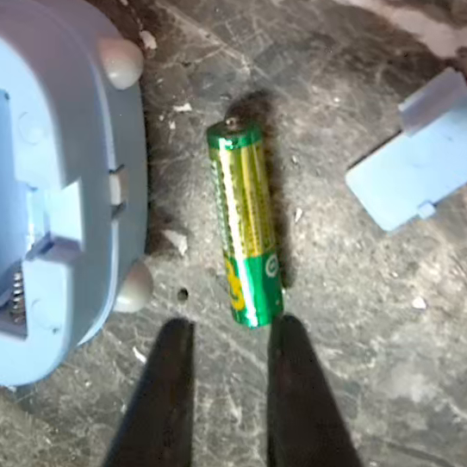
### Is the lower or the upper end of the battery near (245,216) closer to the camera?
The upper end.

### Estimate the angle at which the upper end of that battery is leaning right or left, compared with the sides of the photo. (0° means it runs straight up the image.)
Left by 8 degrees.

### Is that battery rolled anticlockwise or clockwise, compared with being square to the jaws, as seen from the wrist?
Anticlockwise.

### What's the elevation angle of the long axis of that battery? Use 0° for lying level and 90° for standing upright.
1 degree.

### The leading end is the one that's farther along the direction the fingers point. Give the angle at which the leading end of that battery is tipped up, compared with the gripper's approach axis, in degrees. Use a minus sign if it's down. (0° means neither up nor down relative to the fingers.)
70

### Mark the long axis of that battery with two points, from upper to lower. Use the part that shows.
(231,116) and (261,326)

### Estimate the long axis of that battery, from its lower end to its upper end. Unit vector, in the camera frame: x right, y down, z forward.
[-0.15, -0.89, -0.43]

